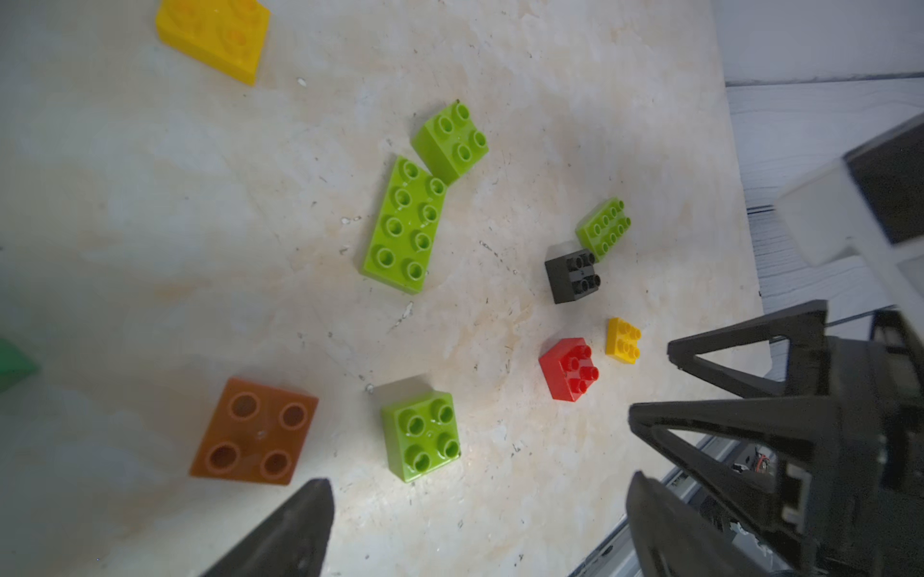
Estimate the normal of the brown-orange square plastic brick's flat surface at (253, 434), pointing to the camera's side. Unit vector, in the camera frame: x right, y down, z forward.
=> (0.54, -0.21, -0.82)
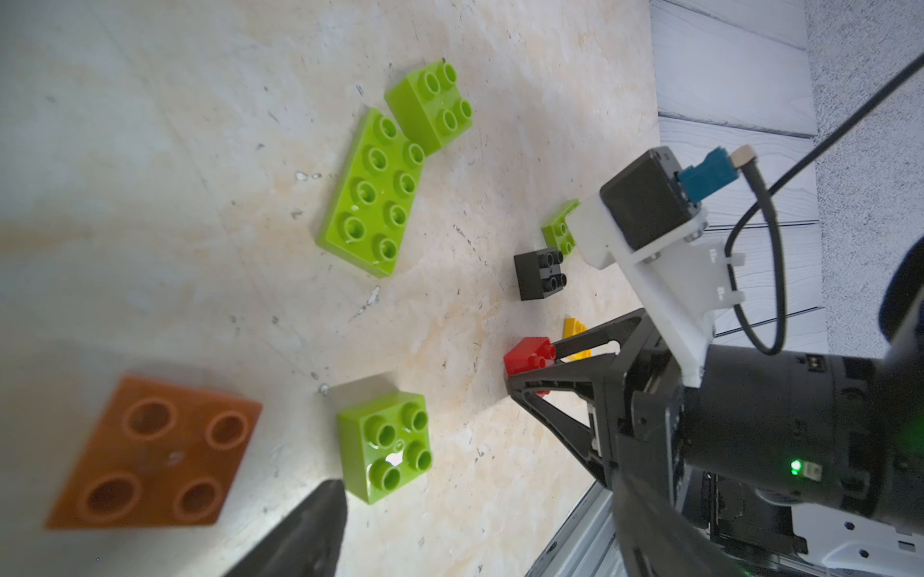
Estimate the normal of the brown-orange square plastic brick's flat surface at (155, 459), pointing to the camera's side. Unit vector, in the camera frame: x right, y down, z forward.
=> (0.67, -0.23, -0.71)
